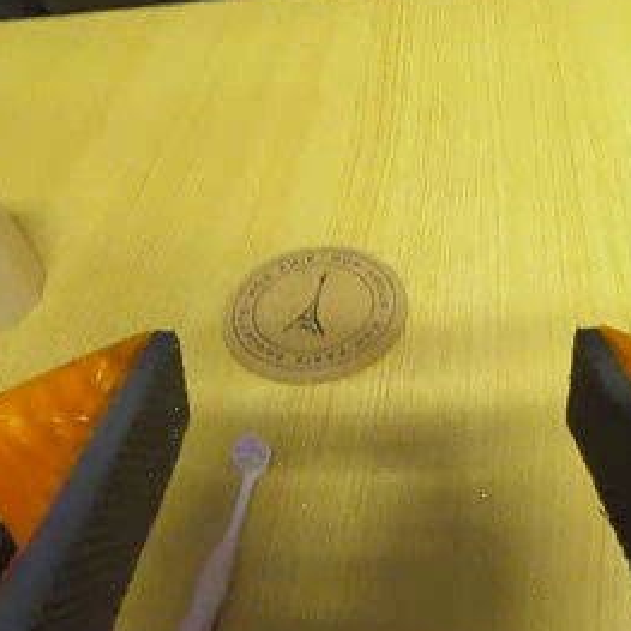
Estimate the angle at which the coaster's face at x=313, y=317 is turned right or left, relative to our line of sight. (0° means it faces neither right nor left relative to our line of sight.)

16° left

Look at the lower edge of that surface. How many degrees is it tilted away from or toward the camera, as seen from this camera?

35° toward

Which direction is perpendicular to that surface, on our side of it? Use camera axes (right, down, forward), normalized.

[-0.23, -0.57, -0.79]

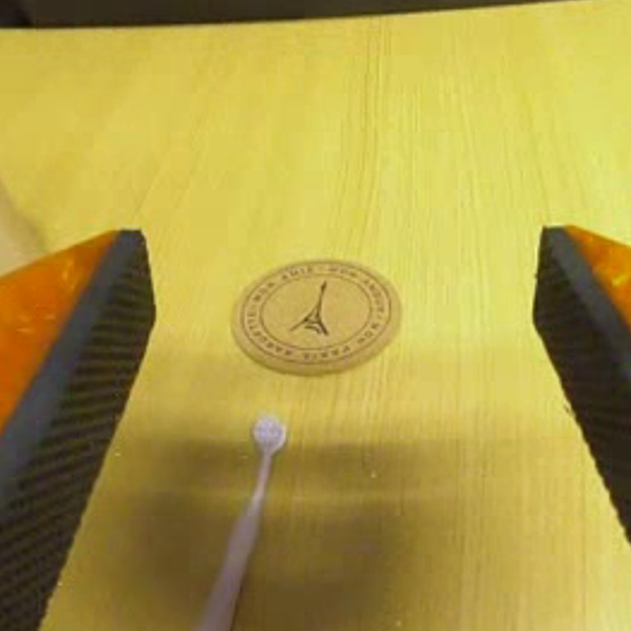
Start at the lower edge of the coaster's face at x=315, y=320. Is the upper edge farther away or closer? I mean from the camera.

Farther away

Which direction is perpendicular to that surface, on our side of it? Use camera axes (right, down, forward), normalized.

[-0.15, -0.56, -0.82]

